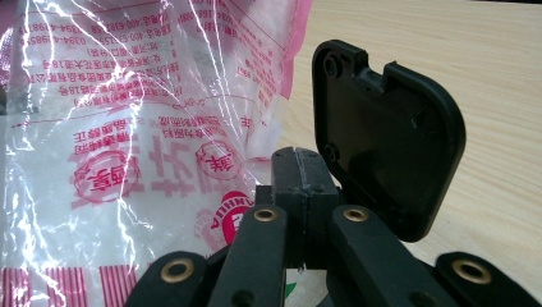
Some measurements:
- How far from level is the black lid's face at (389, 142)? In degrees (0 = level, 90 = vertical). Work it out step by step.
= Normal (right, down, forward): [-0.89, 0.39, -0.24]
Up: [-0.27, -0.68, -0.68]
Result: 82 degrees
